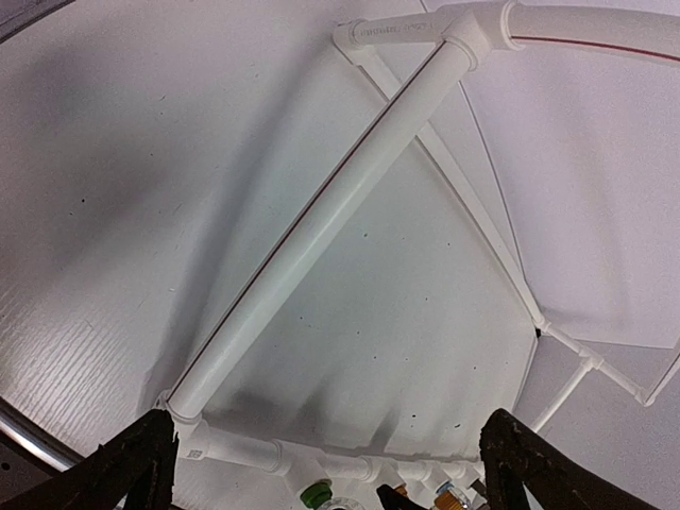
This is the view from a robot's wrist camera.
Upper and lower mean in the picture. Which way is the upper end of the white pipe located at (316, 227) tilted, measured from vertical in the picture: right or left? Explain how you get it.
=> Ends: upper (462, 43); lower (176, 415)
Result: right
